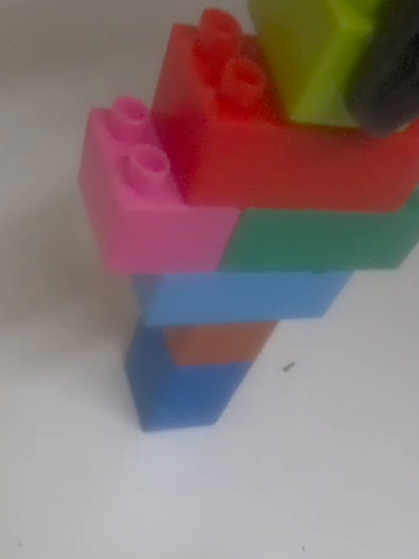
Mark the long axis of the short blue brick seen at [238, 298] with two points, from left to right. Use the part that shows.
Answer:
[132, 300] and [350, 296]
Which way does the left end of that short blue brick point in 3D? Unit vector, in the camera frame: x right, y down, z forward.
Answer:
(-0.87, -0.01, -0.50)
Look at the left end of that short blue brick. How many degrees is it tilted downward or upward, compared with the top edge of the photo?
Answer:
1° down
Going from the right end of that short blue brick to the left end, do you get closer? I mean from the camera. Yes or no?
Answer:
yes
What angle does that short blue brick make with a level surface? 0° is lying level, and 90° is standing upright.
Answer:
2°
